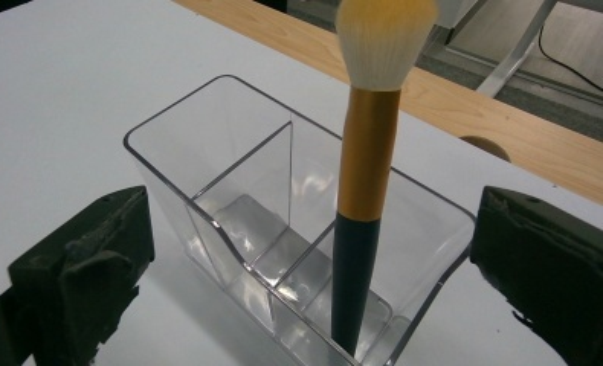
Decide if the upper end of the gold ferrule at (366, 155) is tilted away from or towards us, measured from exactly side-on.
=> towards
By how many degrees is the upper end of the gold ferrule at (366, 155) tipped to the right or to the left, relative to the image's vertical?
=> right by 7 degrees
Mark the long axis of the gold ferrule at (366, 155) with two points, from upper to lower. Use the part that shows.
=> (373, 88) and (358, 219)
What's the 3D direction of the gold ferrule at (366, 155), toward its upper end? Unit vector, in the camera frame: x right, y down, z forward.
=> x=0.04, y=-0.92, z=-0.39
